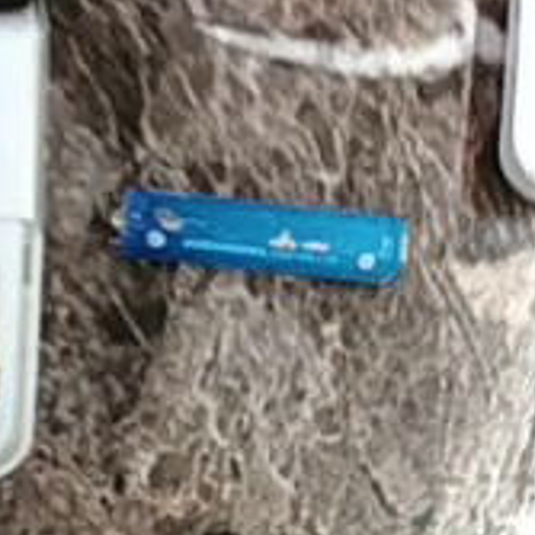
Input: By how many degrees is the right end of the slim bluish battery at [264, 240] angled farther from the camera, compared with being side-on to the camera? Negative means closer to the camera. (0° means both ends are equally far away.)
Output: 1
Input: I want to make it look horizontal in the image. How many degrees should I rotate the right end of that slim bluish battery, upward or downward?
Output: Turn it up by 7 degrees
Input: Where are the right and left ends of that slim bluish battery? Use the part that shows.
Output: [405, 255] and [124, 222]
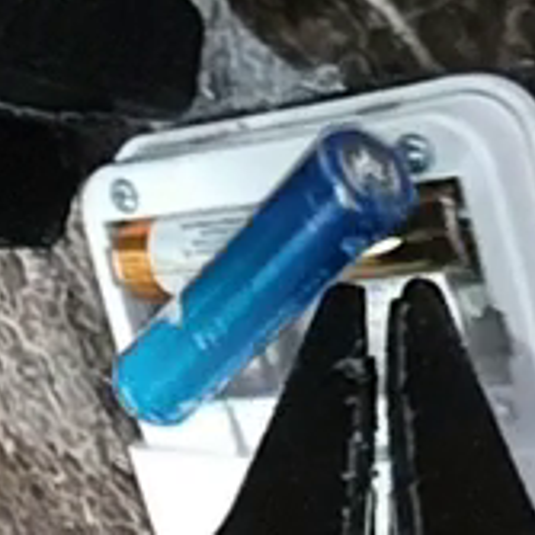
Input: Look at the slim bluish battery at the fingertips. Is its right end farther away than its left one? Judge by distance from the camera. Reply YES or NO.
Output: NO
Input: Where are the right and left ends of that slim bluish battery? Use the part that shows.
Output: [393, 149] and [128, 410]
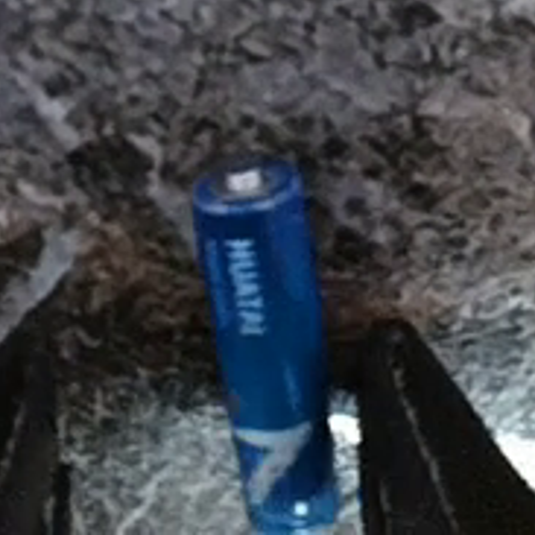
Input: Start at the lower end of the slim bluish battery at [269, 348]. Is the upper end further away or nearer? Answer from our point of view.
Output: Nearer
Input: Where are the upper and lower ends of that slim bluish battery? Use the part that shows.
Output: [241, 162] and [298, 534]
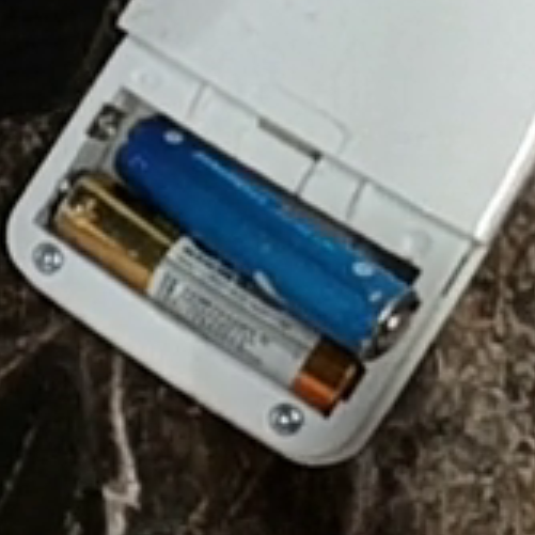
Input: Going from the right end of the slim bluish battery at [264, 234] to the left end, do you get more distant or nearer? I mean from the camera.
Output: More distant
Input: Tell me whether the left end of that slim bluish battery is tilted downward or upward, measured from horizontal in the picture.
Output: Up
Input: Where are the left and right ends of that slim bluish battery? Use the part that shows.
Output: [128, 133] and [403, 329]
